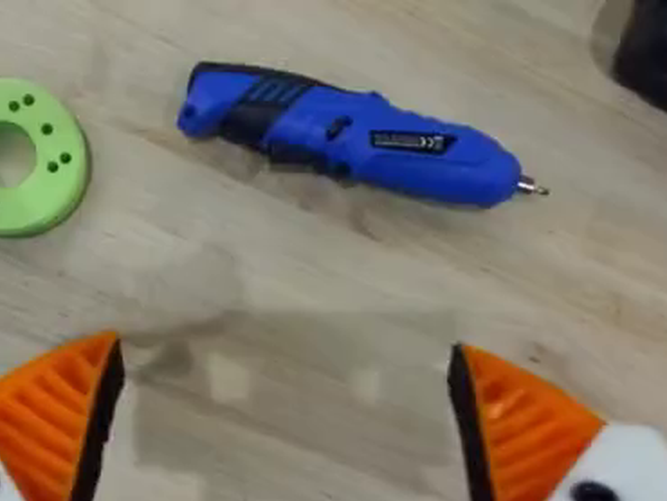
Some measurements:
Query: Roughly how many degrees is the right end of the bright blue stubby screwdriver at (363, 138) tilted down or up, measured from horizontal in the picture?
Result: 17° down
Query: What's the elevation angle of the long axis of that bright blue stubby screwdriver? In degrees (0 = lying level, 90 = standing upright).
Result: 3°
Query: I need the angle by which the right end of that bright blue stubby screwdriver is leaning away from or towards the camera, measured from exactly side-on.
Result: 8° away from the camera
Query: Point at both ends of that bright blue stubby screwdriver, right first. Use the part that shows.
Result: (546, 194) and (186, 84)
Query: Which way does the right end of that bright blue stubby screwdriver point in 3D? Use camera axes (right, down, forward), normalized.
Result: [0.95, 0.28, 0.13]
